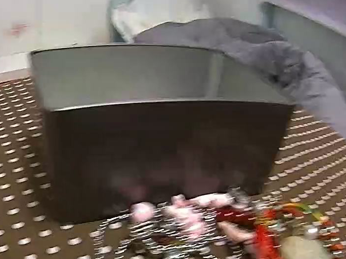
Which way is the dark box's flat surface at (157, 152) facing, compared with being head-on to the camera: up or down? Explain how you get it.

Normal (right, down, forward): [0.42, 0.49, -0.76]
Result: down

